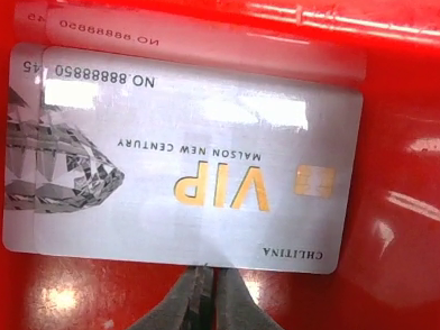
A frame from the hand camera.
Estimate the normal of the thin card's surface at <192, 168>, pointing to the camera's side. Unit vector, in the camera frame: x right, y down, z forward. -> x=0.13, y=0.14, z=-0.98
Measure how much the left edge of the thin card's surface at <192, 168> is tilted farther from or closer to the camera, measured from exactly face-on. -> 4° closer.
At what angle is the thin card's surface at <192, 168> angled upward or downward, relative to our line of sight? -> 9° down.
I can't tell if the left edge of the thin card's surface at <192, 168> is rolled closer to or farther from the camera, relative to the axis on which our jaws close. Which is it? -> Closer.
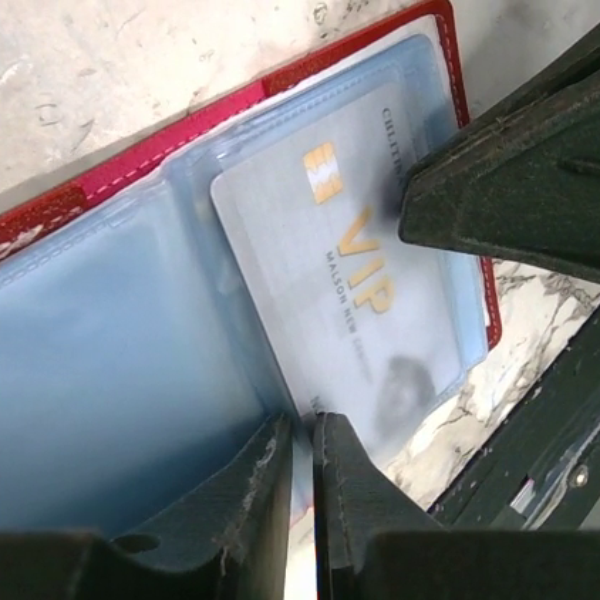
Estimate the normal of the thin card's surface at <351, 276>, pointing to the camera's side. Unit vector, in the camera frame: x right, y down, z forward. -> x=0.61, y=0.21, z=-0.76
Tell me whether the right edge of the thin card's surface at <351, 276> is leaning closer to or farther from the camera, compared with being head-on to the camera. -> Farther.
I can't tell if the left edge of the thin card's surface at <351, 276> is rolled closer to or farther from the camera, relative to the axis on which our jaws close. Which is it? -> Closer.
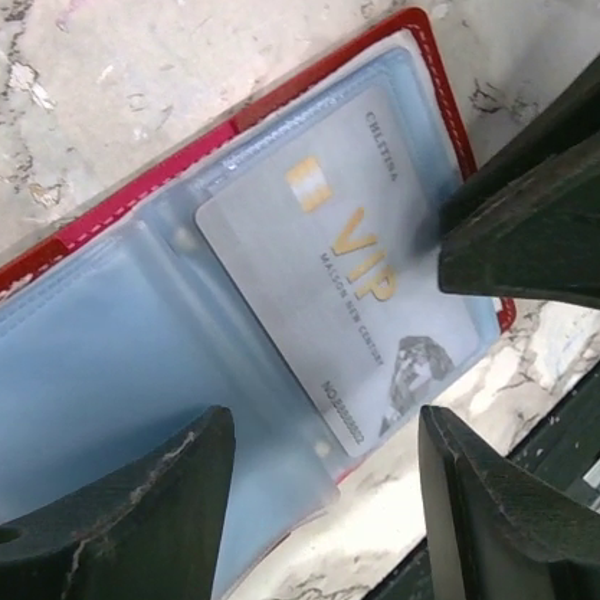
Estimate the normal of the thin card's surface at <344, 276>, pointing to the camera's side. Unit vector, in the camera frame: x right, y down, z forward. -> x=0.47, y=0.26, z=-0.84
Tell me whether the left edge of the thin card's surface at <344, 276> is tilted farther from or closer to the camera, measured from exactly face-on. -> Closer.
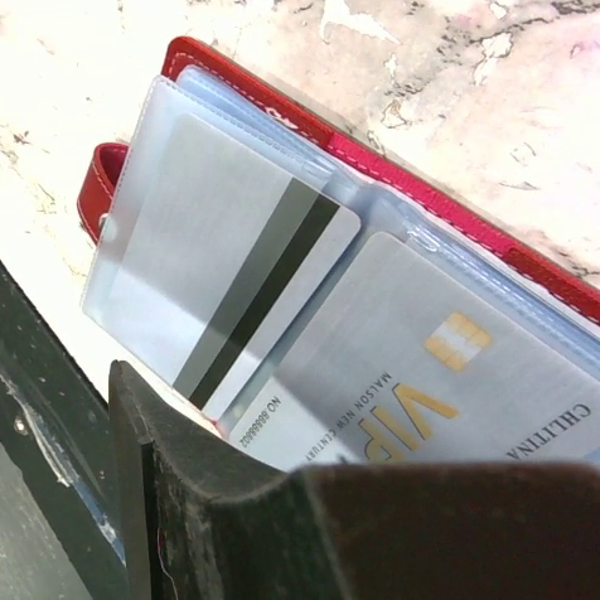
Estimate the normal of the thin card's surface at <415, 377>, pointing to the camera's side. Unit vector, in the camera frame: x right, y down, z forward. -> x=-0.57, y=0.24, z=-0.79
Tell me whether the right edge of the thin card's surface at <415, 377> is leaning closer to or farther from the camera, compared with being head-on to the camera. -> Closer.
